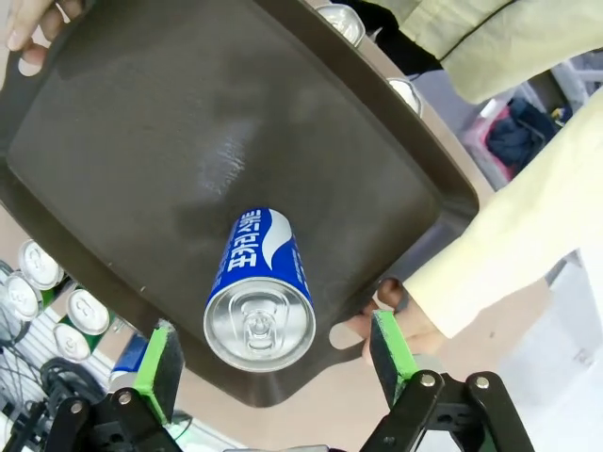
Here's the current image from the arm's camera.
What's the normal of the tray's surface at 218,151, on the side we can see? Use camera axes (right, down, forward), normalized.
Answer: (0.11, 0.30, -0.95)
